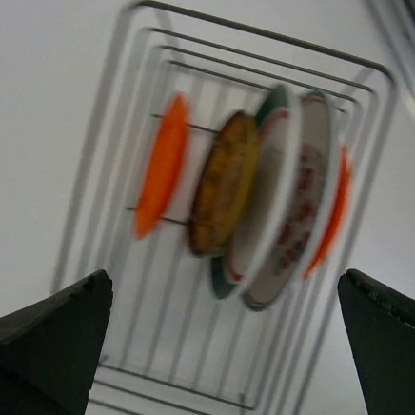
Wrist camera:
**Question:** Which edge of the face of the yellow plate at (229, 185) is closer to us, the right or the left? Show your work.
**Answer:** Normal (right, down, forward): [-0.92, -0.27, -0.30]
Result: Right

